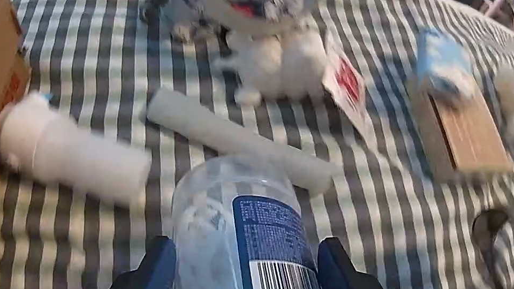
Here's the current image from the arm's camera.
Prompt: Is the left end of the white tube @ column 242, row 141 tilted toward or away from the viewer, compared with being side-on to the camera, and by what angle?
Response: Away from the viewer by 3°

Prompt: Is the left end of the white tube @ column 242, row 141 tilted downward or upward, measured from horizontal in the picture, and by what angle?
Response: Upward by 23°

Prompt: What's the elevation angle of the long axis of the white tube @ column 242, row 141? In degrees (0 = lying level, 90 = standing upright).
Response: 0°

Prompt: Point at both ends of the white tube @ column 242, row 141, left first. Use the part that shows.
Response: column 149, row 103 and column 335, row 180

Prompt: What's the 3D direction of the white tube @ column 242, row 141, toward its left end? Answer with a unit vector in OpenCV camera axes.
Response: (-0.92, -0.38, 0.01)

